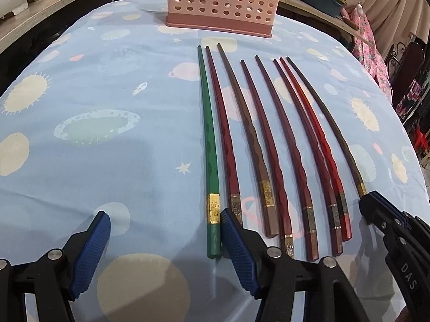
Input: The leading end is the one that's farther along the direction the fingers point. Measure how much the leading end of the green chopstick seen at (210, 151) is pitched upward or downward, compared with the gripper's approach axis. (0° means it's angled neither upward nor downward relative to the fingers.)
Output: Upward by 42 deg.
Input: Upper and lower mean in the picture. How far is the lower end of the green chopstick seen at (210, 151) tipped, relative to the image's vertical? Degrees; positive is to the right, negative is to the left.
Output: 4
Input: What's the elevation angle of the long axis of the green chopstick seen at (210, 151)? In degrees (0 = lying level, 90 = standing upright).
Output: 1 deg.
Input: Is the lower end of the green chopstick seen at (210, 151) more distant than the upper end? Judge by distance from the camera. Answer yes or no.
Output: No.
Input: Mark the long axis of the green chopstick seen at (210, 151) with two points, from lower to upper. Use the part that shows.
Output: (213, 258) and (199, 45)
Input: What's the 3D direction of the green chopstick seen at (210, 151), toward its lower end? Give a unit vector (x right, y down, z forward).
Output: [0.06, 0.85, -0.53]
